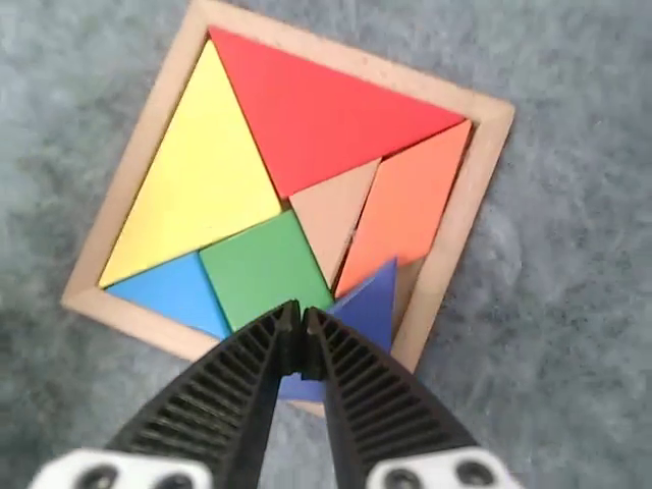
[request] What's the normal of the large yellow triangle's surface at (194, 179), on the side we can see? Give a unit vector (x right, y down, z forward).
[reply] x=-0.07, y=-0.08, z=-0.99
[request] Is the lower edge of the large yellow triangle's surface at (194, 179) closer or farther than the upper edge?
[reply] closer
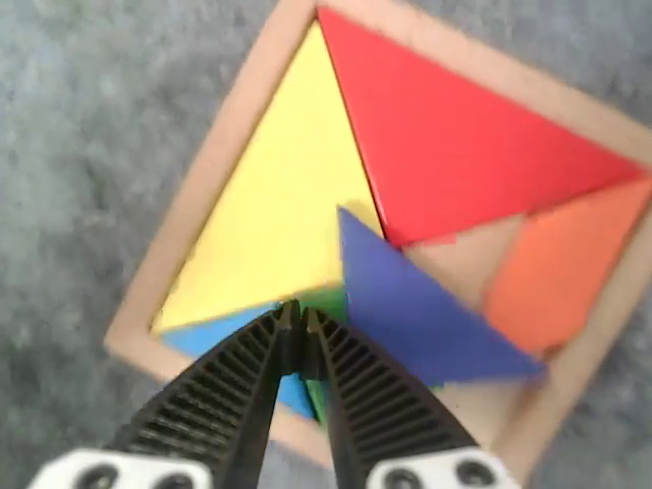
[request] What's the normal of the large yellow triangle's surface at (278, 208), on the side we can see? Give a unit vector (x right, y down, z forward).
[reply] x=-0.08, y=0.06, z=-0.99
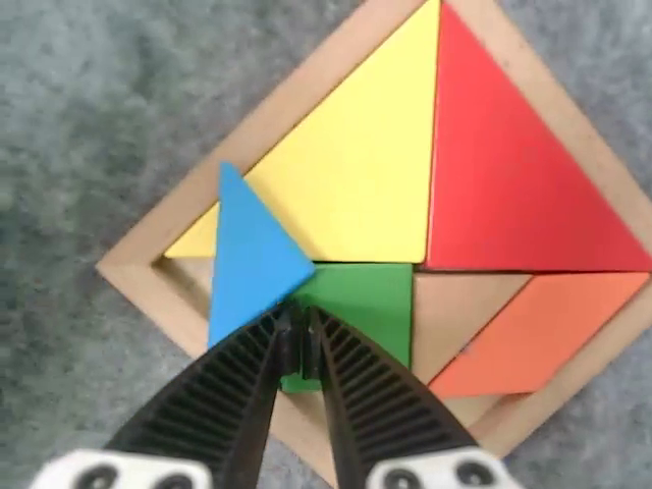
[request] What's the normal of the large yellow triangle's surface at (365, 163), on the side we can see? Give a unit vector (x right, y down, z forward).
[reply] x=0.08, y=0.13, z=-0.99
